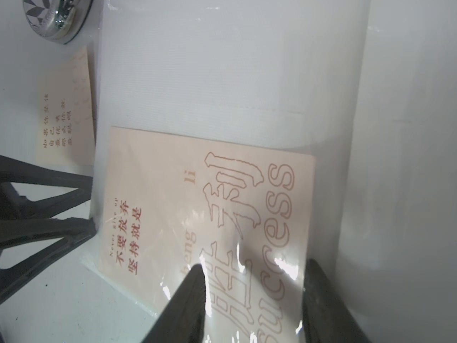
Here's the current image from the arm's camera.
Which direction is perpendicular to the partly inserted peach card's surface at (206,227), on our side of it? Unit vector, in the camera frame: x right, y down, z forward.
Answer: [-0.55, 0.10, -0.83]
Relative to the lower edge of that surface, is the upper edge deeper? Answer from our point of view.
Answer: No.
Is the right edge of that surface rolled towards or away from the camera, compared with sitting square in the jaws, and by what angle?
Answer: Towards by 33 degrees.
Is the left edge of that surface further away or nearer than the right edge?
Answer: Further away.
